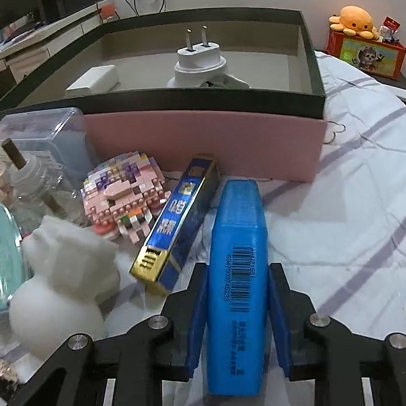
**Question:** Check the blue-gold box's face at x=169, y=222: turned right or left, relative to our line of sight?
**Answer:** left

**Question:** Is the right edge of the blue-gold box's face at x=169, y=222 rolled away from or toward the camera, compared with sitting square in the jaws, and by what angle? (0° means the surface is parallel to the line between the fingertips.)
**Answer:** 4 deg toward

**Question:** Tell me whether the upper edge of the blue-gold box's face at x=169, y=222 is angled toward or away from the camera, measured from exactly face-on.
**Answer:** away

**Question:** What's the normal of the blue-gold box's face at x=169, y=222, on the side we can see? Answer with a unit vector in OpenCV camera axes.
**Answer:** (-0.15, -0.62, -0.77)

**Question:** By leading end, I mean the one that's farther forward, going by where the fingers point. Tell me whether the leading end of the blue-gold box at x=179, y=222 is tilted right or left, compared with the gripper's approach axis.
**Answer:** right

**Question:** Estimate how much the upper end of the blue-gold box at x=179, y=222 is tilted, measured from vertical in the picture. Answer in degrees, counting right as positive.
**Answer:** 27

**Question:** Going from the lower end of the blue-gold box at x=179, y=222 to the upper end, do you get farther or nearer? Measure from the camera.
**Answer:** farther

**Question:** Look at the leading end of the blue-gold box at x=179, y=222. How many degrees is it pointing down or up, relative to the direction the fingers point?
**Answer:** 38 deg up

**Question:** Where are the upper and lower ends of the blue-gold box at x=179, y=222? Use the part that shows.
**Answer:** x=212, y=157 and x=147, y=288

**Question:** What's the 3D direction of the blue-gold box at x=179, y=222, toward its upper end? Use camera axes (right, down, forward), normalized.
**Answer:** (0.36, -0.76, 0.54)

